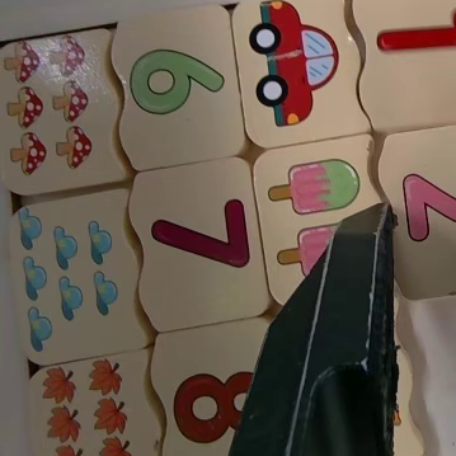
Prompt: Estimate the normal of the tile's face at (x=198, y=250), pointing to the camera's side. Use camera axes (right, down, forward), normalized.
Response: [-0.37, 0.04, -0.93]

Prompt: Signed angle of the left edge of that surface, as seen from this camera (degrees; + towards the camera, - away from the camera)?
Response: -25

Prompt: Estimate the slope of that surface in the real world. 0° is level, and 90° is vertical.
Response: 2°

